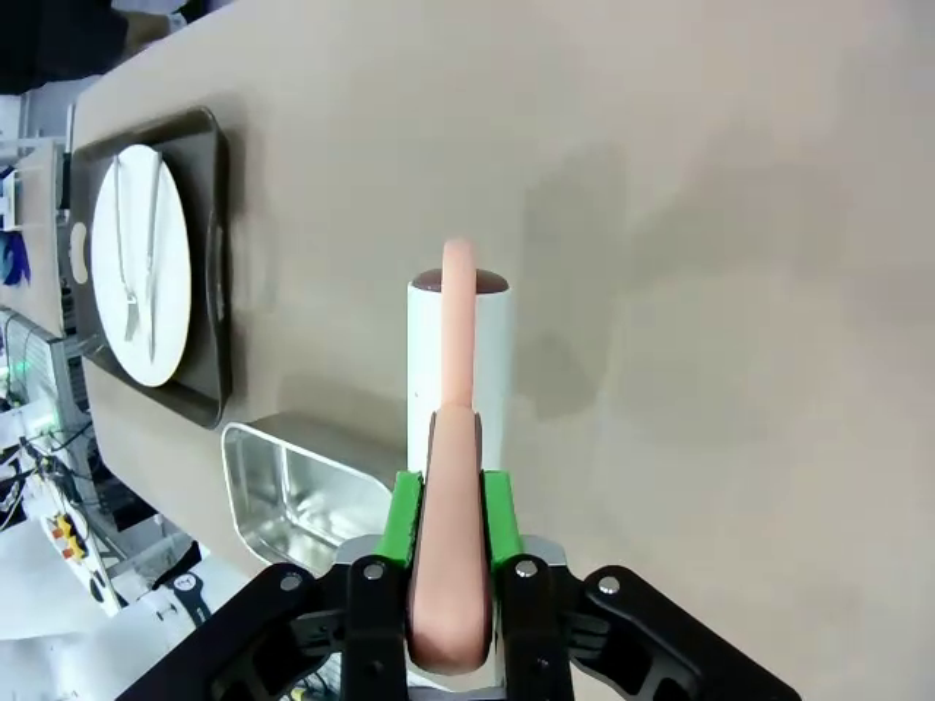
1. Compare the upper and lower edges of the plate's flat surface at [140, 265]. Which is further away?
The lower edge
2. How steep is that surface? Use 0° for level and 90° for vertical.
2 deg
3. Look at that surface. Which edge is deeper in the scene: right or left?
The left edge
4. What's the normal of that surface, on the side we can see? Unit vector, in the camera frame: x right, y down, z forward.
x=-0.51, y=0.24, z=-0.83
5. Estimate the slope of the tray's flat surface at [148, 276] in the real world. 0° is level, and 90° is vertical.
1 deg
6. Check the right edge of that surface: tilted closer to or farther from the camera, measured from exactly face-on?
Closer to the camera
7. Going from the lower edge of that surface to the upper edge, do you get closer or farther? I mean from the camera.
Closer
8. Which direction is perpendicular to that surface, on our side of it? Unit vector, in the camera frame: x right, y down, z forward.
x=-0.51, y=0.23, z=-0.83
